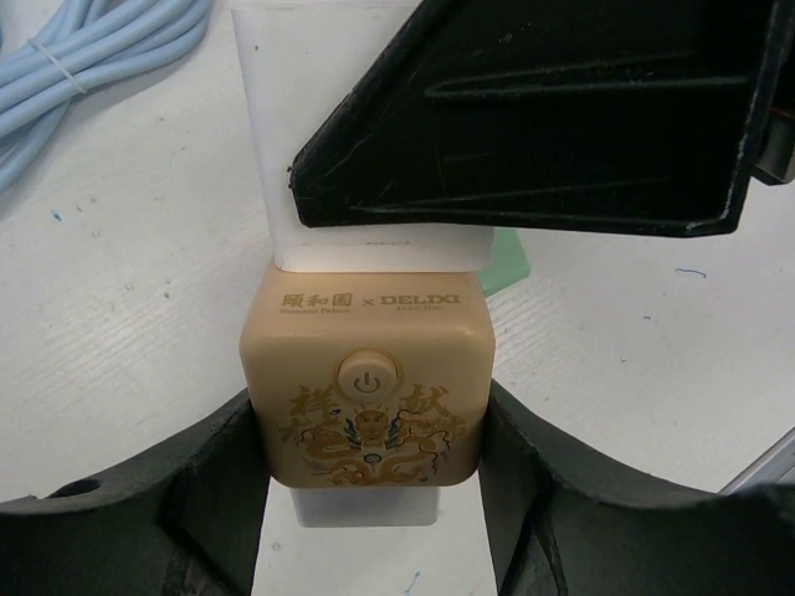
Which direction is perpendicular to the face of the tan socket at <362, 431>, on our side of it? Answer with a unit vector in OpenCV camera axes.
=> x=0.02, y=0.48, z=-0.88
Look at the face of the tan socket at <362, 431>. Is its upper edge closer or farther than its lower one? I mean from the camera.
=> Closer.
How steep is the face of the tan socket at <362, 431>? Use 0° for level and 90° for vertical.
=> 31°.
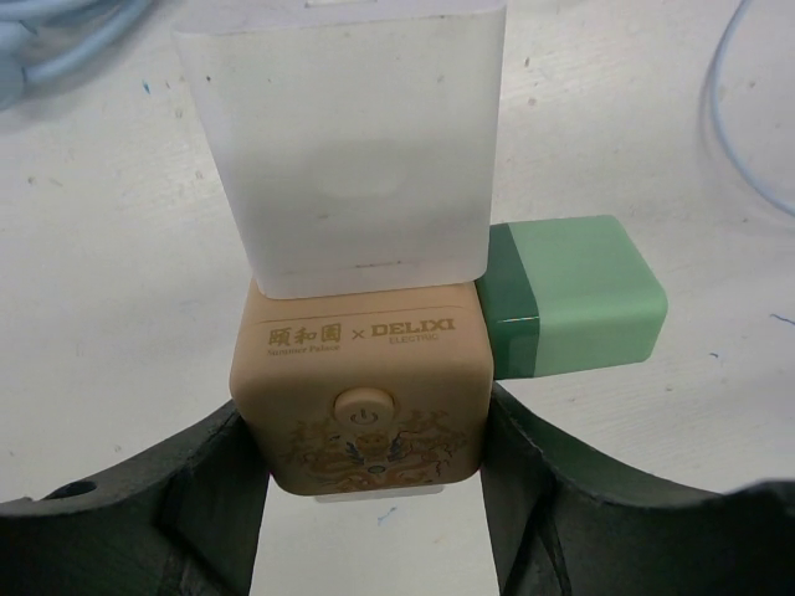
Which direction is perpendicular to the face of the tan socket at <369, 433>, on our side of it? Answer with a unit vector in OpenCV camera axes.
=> x=0.07, y=0.58, z=-0.81
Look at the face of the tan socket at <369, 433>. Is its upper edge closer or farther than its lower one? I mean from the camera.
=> Closer.
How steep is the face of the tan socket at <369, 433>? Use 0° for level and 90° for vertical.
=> 23°.
